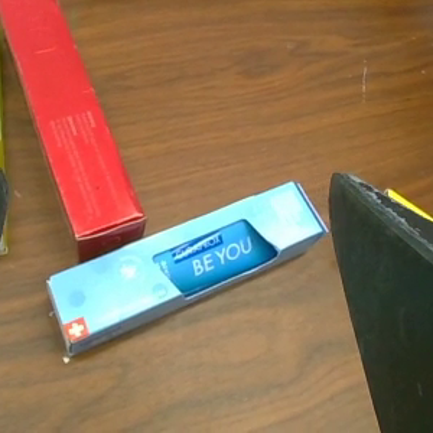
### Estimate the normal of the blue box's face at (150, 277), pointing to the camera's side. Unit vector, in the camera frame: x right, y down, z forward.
[0.20, -0.39, -0.90]

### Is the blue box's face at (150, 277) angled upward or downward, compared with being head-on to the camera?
Up

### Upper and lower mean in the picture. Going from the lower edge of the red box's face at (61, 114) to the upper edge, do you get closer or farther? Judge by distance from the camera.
Farther

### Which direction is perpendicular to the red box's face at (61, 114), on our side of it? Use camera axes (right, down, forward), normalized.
[0.16, -0.36, -0.92]

